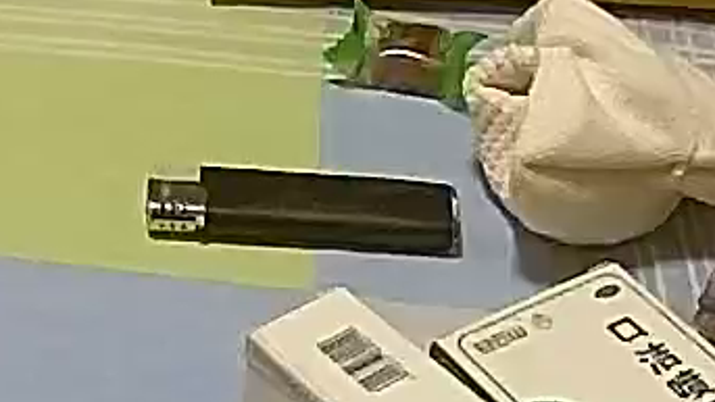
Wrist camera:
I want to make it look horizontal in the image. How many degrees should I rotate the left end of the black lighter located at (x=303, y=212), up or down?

Turn it 3° down

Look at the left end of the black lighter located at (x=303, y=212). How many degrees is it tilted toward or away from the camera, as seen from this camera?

4° toward the camera

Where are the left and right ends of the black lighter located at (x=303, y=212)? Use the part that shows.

(x=143, y=203) and (x=463, y=222)

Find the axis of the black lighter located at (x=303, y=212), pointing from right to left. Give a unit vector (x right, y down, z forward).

x=-0.99, y=-0.06, z=-0.10

